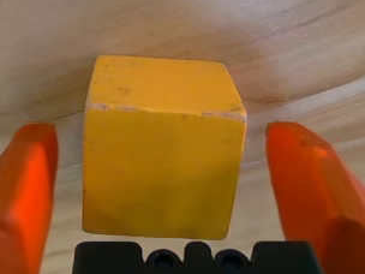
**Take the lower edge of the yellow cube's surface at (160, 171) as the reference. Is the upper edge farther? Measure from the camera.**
No.

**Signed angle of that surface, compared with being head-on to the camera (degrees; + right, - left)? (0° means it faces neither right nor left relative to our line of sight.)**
1

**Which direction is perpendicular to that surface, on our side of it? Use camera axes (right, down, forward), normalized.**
x=0.06, y=0.47, z=-0.88

